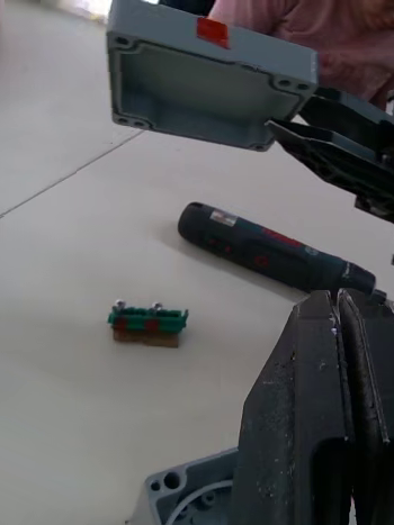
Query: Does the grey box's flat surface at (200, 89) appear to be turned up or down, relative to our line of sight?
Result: Down
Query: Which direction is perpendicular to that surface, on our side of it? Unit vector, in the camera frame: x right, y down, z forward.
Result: x=-0.05, y=0.97, z=-0.23
